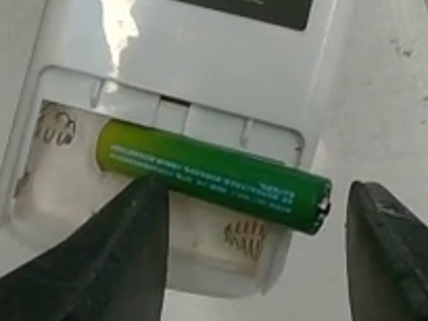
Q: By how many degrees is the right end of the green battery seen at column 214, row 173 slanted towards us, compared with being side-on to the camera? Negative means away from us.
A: 18
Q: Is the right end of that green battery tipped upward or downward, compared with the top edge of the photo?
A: down
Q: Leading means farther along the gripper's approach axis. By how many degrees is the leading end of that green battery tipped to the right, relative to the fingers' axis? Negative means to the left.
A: -68
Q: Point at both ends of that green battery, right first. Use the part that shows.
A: column 328, row 211 and column 98, row 135
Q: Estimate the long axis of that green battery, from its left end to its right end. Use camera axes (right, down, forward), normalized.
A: [0.91, 0.30, -0.30]
